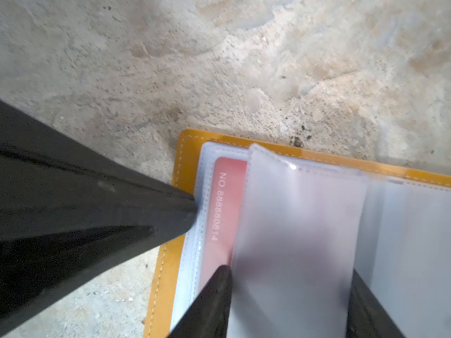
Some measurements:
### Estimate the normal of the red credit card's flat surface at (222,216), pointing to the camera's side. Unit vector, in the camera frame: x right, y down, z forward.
x=-0.37, y=0.03, z=-0.93

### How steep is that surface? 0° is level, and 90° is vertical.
4°

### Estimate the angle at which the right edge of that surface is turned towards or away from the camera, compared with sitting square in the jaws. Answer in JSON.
{"direction": "towards", "degrees": 9}

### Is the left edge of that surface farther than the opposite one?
yep

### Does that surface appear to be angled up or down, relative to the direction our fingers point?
up

